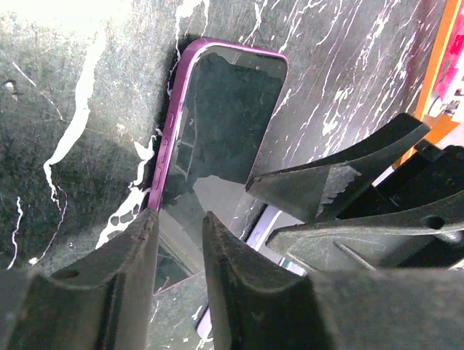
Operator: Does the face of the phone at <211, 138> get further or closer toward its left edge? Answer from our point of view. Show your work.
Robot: Normal (right, down, forward): [0.72, 0.49, -0.49]
Result: Closer.
